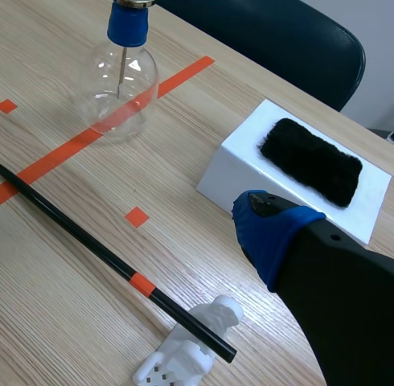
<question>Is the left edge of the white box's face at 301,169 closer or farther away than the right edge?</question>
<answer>closer</answer>
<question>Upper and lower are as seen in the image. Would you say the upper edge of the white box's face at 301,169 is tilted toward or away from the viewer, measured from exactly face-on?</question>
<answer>away</answer>
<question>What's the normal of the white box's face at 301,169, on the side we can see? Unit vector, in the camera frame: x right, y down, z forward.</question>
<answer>x=0.23, y=-0.52, z=-0.82</answer>
